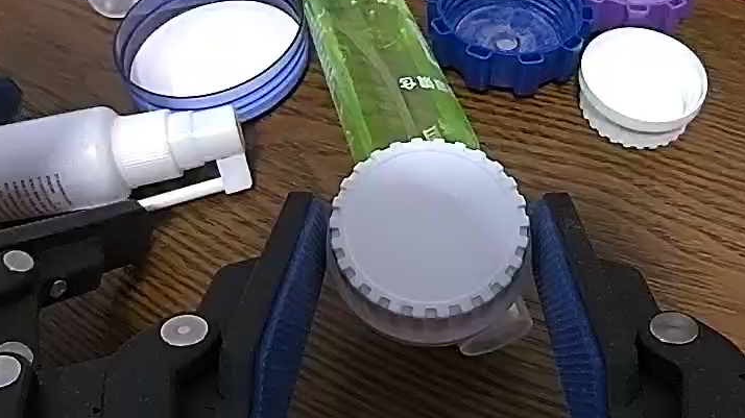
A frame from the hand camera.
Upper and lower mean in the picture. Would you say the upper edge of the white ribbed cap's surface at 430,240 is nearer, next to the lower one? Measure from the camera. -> No
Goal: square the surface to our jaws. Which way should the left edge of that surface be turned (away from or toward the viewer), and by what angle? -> 0°
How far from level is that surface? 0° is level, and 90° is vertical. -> 11°
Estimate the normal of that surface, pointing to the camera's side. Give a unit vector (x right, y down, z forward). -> [-0.07, -0.37, -0.93]
